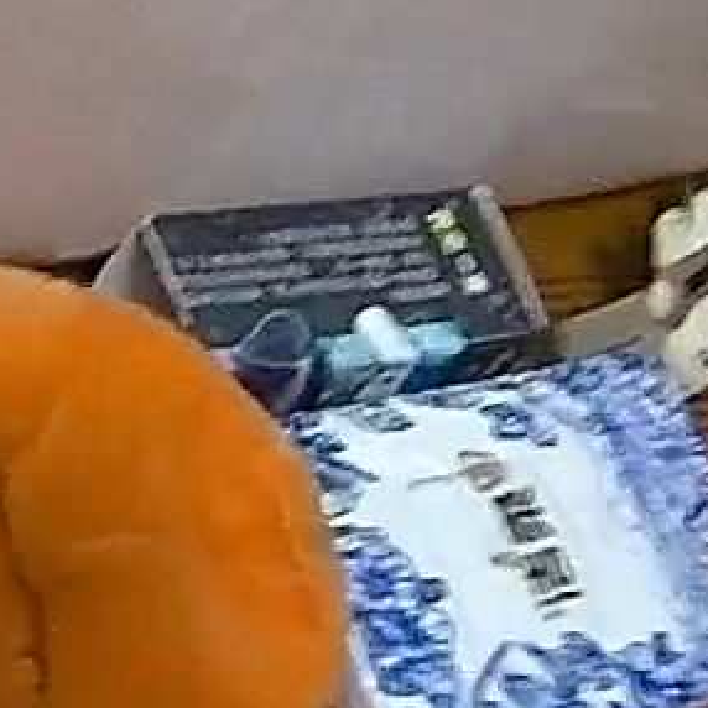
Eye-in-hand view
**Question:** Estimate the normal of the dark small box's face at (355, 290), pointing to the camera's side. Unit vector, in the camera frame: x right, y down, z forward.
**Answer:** x=0.44, y=-0.55, z=-0.71

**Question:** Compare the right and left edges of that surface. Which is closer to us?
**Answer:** the left edge

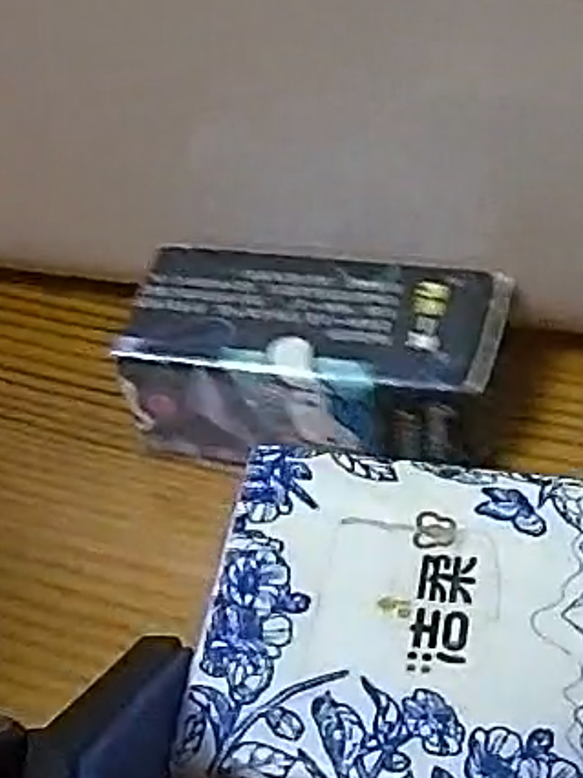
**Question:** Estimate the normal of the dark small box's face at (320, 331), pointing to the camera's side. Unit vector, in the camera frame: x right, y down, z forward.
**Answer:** x=-0.10, y=-0.64, z=-0.76

